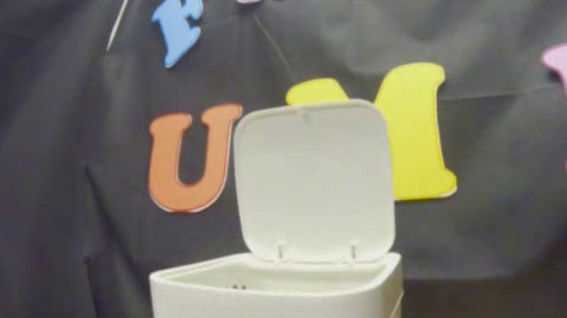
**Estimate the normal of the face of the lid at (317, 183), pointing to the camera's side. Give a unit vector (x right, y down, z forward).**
x=-0.43, y=-0.03, z=-0.90

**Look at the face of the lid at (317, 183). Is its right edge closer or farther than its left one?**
Closer.

